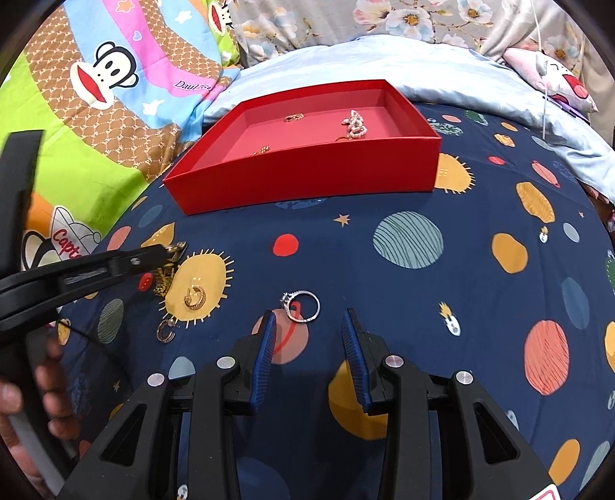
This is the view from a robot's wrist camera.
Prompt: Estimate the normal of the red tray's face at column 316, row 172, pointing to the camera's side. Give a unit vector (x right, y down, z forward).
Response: [-0.09, 0.80, -0.59]

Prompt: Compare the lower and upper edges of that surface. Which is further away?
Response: lower

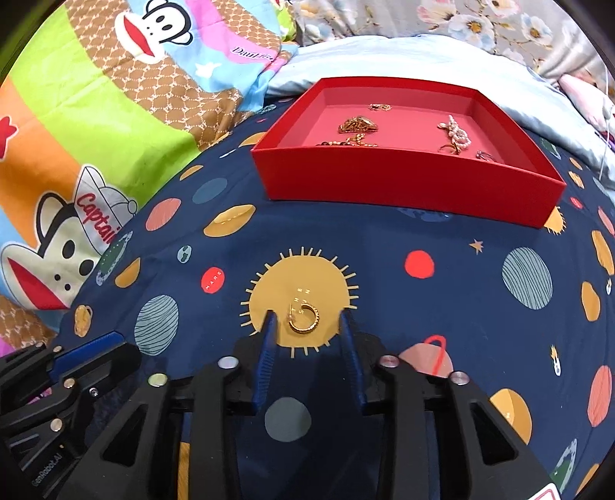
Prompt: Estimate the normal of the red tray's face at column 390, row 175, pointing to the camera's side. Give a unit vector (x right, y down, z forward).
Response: [-0.25, 0.81, -0.53]

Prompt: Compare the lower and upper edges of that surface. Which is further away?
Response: lower

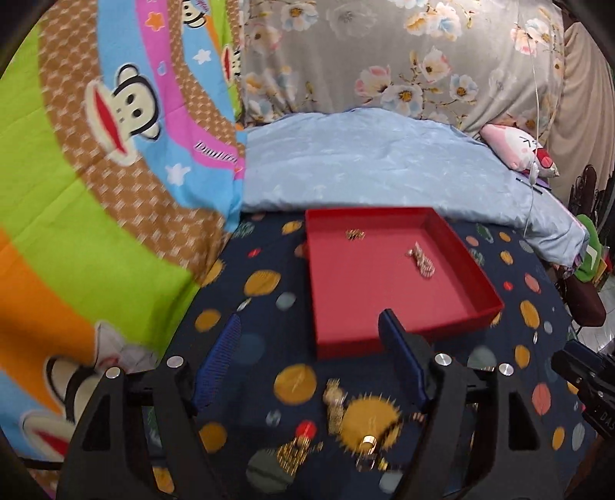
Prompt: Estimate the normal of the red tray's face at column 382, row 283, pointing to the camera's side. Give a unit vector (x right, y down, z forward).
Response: [-0.03, -0.76, -0.65]

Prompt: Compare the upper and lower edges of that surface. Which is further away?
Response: upper

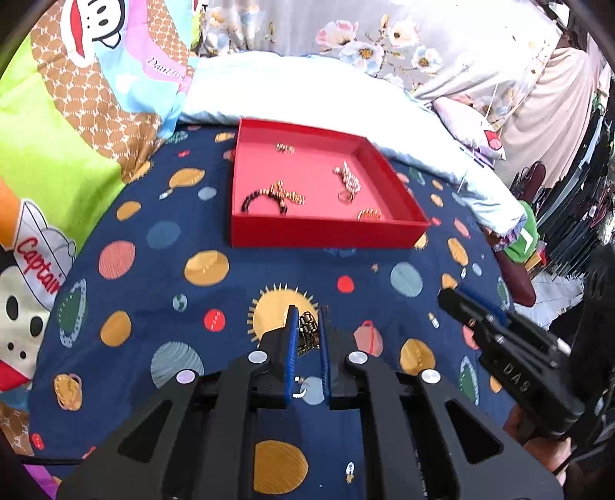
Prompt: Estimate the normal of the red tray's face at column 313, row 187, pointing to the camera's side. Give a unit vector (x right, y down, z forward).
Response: [0.25, -0.60, -0.76]

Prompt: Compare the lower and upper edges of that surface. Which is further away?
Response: upper

